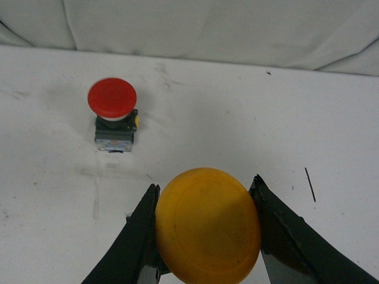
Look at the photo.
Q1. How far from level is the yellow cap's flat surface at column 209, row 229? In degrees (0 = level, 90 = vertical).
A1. 0 degrees

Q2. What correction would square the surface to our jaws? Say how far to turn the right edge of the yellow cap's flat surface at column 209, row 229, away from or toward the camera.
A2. turn it toward the camera by 8 degrees

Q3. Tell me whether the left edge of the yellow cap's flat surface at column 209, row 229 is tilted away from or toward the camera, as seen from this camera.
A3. toward

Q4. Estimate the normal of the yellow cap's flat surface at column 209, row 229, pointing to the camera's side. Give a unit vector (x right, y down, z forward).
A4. x=0.21, y=-0.42, z=-0.88

